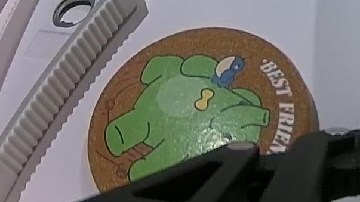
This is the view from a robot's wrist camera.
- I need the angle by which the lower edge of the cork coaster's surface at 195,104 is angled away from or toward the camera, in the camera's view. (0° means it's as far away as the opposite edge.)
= toward by 36 degrees
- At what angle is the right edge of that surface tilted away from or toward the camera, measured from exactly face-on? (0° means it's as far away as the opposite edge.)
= toward by 23 degrees
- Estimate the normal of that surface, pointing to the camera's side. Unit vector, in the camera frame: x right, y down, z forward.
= x=-0.35, y=-0.56, z=-0.75
